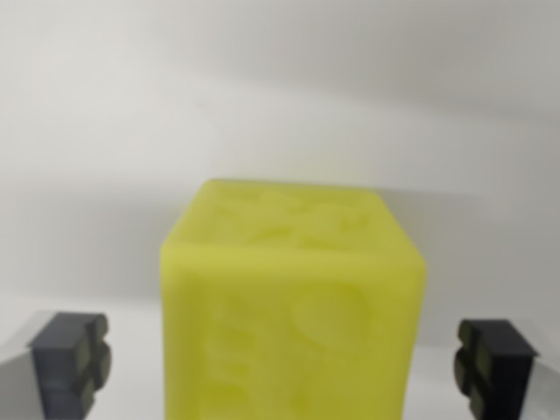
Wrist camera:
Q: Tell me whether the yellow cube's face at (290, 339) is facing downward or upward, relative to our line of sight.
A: Down.
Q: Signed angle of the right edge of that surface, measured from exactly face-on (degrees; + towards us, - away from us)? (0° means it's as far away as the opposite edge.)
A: -1
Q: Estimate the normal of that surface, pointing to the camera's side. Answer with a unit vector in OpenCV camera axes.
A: (-0.01, 0.26, -0.96)
